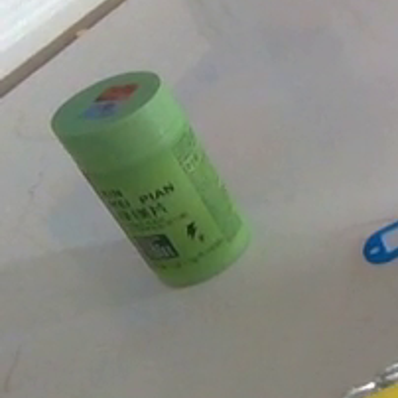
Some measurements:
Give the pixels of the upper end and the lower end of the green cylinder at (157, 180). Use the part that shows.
(95, 83) and (217, 273)

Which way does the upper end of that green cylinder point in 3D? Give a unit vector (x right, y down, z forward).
[-0.43, -0.74, -0.51]

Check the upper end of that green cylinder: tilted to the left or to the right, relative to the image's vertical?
left

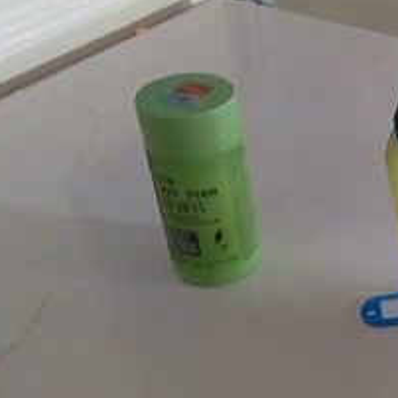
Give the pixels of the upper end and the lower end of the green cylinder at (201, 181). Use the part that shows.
(184, 74) and (218, 284)

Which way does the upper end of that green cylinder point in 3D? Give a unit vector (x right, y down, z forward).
[-0.13, -0.85, -0.50]

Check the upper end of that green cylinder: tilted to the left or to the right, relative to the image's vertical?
left

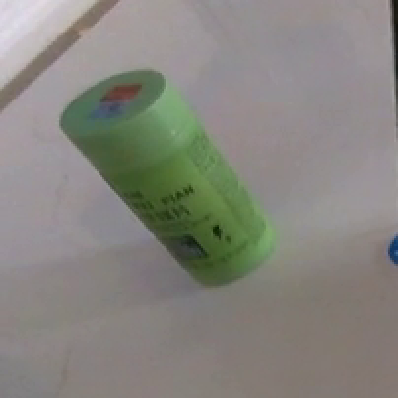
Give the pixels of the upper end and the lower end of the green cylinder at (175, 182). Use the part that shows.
(95, 85) and (248, 271)

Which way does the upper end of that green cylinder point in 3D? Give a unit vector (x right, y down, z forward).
[-0.50, -0.71, -0.50]

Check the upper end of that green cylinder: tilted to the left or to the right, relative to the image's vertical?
left

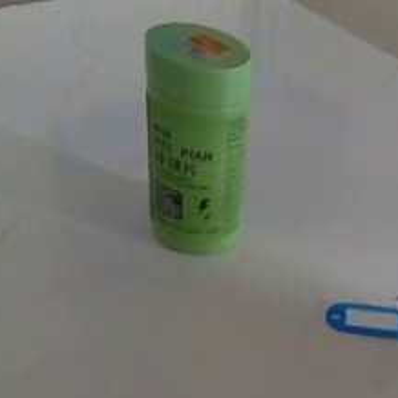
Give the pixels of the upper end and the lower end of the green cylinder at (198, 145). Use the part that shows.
(200, 26) and (197, 253)

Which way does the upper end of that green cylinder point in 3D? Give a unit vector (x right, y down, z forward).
[0.05, -0.85, -0.52]

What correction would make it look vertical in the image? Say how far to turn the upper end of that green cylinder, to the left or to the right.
turn it left by 1°

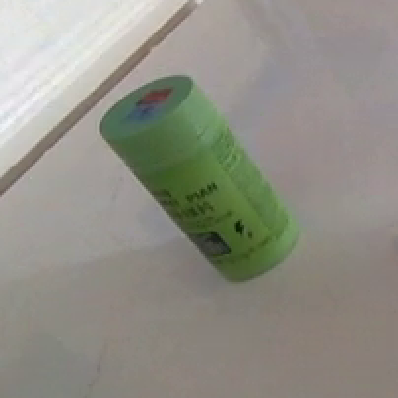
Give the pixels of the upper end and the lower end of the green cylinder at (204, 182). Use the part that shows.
(133, 90) and (272, 268)

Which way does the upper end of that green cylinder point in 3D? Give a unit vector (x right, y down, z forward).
[-0.53, -0.72, -0.45]

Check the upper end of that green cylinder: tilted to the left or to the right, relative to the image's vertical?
left

